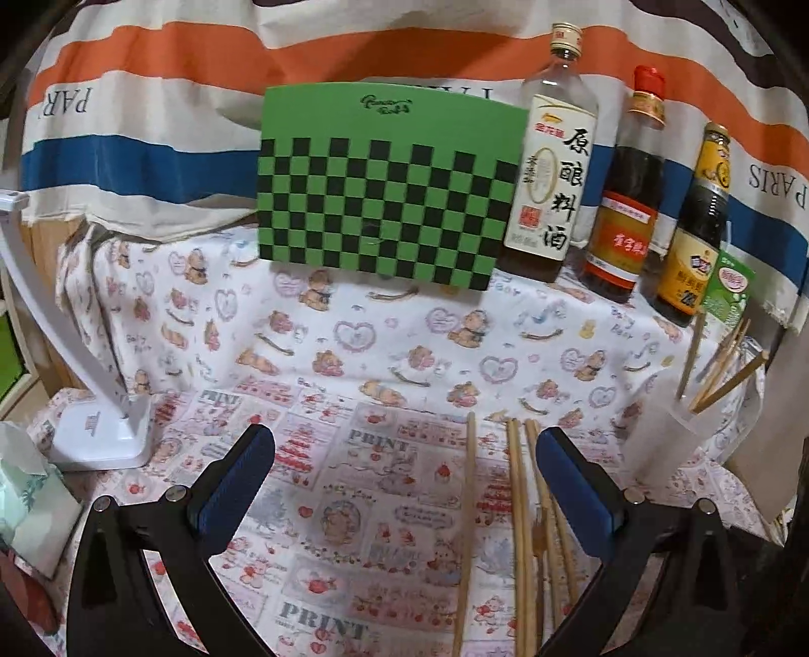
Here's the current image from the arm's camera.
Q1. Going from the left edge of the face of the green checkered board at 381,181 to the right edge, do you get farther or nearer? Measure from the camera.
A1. nearer

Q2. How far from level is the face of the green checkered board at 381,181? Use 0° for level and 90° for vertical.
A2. 86 degrees

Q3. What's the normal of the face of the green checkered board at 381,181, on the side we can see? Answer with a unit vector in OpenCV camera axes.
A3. [-0.09, 0.53, -0.85]

